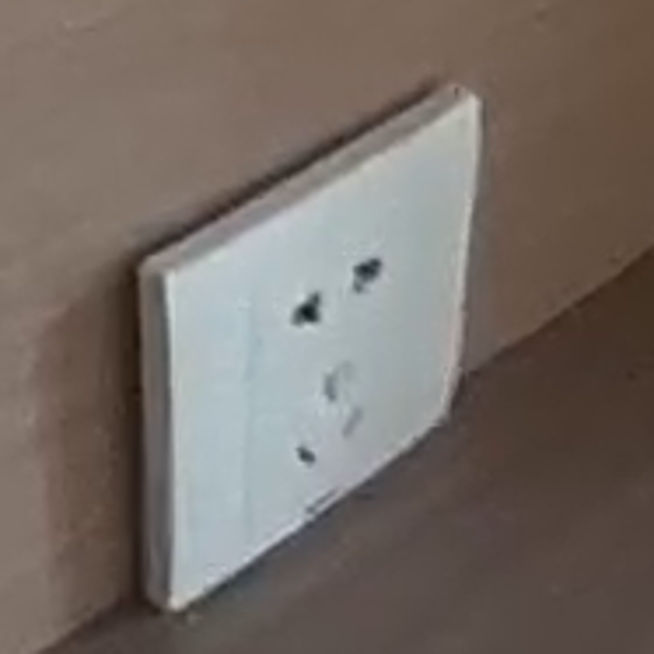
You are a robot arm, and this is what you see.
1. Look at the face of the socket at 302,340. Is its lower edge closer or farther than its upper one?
Farther.
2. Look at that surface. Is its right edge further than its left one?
Yes.
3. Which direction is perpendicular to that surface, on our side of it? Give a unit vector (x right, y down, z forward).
(0.72, 0.44, -0.53)
